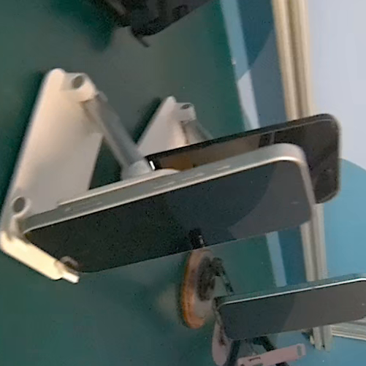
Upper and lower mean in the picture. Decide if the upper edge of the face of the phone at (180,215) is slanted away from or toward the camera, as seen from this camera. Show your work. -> Normal (right, down, forward): [0.07, 0.83, -0.56]
Result: toward the camera
